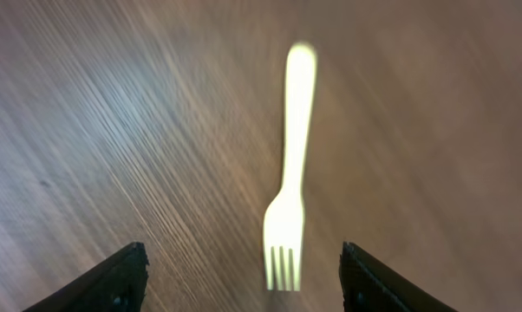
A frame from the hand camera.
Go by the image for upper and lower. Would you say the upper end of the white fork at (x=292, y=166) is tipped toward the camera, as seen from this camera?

No.

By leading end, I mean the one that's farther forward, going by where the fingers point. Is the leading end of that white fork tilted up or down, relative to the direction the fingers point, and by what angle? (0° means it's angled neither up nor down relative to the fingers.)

Up by 50 degrees.

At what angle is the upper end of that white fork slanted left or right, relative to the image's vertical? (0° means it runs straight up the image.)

Right by 6 degrees.

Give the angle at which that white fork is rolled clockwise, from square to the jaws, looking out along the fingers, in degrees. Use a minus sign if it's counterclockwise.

9

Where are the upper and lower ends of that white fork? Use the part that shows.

(x=304, y=42) and (x=279, y=290)

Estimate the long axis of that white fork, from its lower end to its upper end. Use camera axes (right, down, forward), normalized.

[0.12, -0.96, 0.24]

